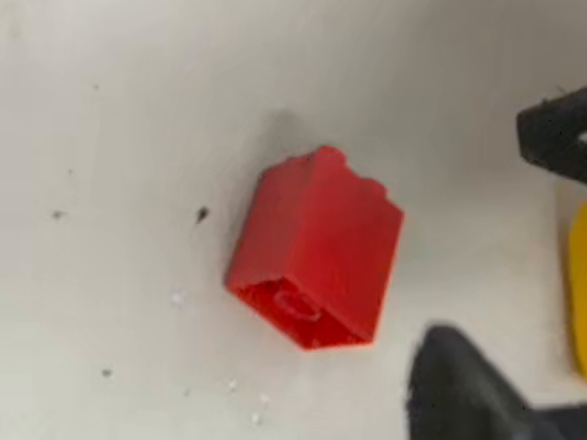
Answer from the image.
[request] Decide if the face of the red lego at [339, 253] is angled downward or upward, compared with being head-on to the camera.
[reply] up
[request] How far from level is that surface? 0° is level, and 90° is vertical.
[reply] 3°
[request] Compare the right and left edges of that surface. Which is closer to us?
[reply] left
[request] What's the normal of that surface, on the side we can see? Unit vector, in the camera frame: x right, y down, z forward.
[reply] [0.61, -0.14, -0.78]
